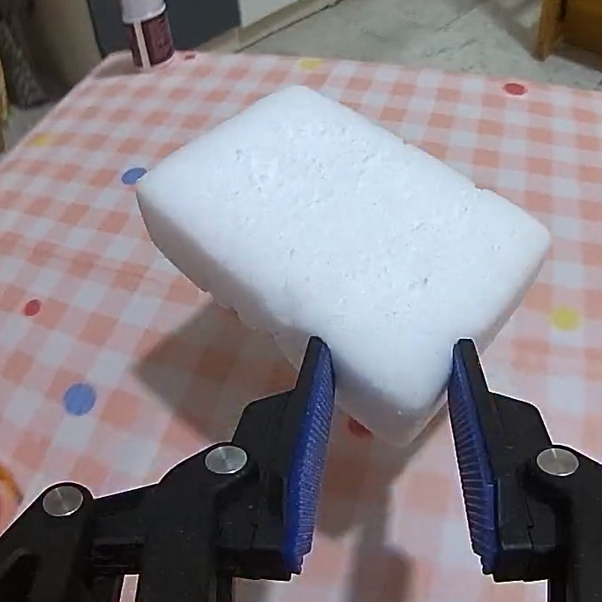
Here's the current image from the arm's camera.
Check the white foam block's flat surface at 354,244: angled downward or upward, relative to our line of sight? Up.
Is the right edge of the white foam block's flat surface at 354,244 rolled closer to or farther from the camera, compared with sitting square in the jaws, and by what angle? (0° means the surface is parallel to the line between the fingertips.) Farther by 4 degrees.
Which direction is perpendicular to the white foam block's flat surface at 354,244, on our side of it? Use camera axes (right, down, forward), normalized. (-0.05, -0.52, -0.85)
